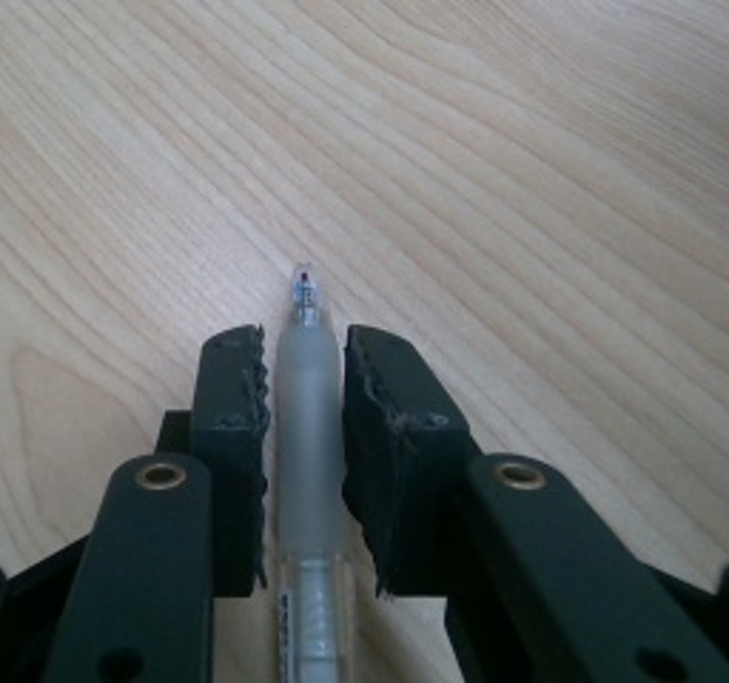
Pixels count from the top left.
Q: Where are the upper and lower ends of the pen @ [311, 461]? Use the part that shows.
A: [303, 265] and [319, 682]
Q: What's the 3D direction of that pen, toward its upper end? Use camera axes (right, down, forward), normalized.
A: x=-0.08, y=-0.89, z=0.44
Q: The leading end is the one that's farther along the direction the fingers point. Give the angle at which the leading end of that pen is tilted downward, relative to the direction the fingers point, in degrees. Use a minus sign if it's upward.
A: -46
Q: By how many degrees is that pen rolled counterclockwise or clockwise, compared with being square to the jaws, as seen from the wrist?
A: 0°
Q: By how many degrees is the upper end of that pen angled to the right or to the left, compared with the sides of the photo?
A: 2° to the left
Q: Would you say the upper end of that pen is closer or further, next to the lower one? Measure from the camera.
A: further
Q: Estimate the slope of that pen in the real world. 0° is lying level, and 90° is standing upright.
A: 0°
